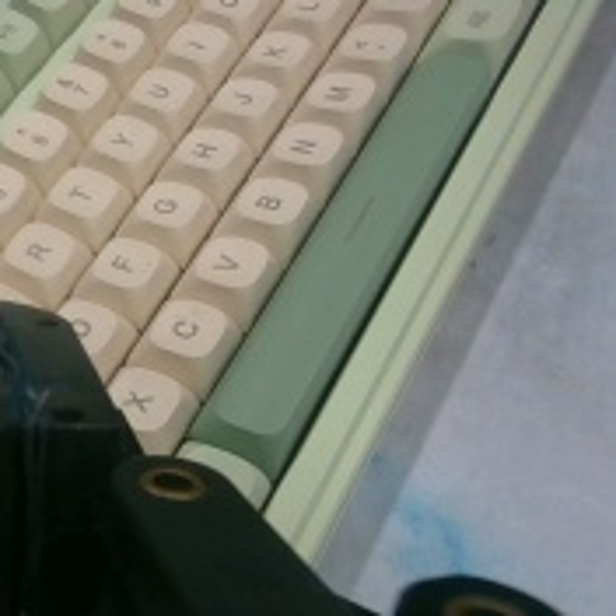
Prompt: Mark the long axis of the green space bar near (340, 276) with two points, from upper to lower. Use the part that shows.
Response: (466, 50) and (236, 463)

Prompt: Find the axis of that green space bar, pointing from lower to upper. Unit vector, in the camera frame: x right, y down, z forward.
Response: (0.35, -0.70, 0.62)

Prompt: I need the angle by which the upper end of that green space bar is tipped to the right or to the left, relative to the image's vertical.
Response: 29° right

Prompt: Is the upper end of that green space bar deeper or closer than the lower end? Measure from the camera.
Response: deeper

